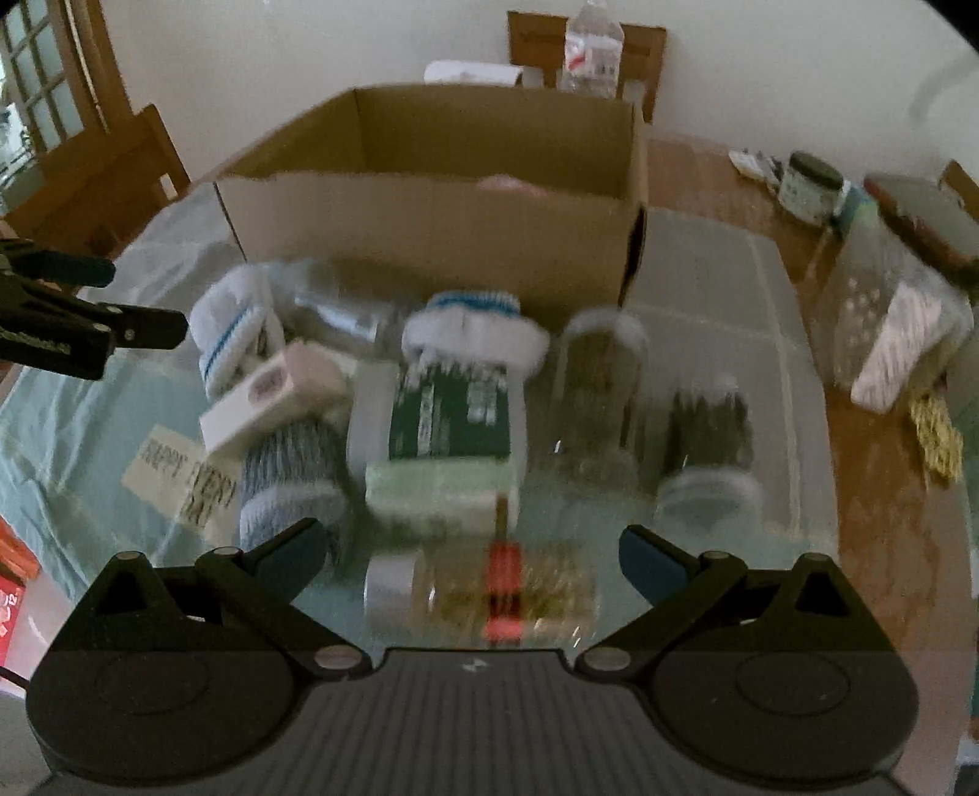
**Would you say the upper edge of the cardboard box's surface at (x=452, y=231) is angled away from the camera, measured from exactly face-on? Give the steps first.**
Normal (right, down, forward): [-0.28, 0.79, -0.55]
Result: no

